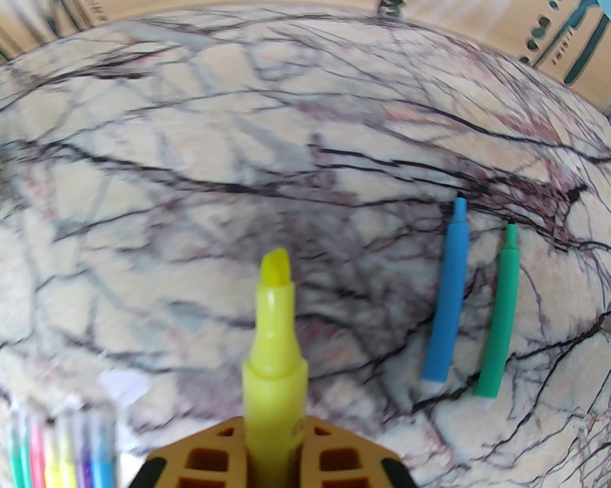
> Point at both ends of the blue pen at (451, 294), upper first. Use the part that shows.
(459, 193) and (430, 392)
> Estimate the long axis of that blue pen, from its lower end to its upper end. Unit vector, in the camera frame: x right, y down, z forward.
[0.24, -0.92, 0.29]
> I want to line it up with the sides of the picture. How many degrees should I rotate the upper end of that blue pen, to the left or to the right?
Turn it left by 8 degrees.
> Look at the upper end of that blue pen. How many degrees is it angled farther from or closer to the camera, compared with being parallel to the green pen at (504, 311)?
Closer by 4 degrees.
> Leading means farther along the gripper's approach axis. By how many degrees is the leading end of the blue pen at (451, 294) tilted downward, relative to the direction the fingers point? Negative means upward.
-47
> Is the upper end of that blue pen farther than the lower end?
Yes.
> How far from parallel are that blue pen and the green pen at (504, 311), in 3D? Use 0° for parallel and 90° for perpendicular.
5 degrees.
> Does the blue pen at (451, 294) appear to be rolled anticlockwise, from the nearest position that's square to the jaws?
No.
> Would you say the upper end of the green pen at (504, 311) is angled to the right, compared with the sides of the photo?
Yes.
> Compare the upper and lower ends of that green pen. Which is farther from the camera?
Upper.
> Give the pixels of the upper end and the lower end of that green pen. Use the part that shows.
(511, 221) and (483, 398)
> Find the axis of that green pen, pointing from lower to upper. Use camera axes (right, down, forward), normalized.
[0.31, -0.89, 0.33]
